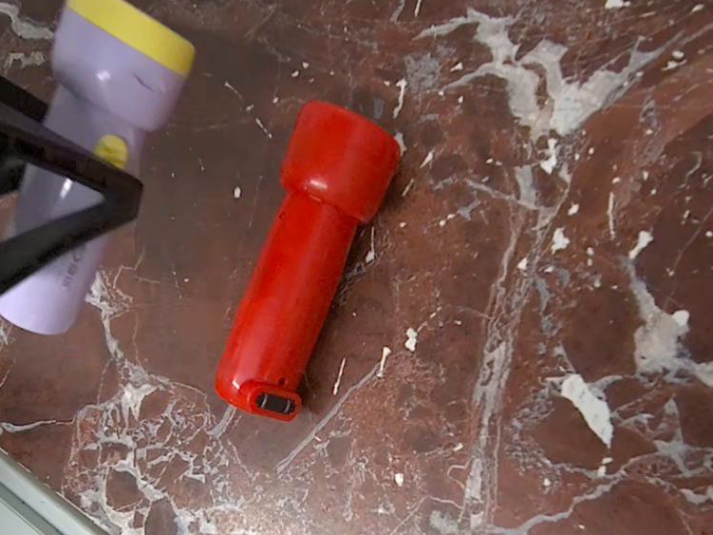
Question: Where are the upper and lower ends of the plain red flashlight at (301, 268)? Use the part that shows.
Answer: (358, 115) and (247, 411)

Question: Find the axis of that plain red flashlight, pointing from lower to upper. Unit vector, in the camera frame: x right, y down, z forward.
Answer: (0.39, -0.92, 0.03)

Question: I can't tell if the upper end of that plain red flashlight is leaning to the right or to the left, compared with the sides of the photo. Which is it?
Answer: right

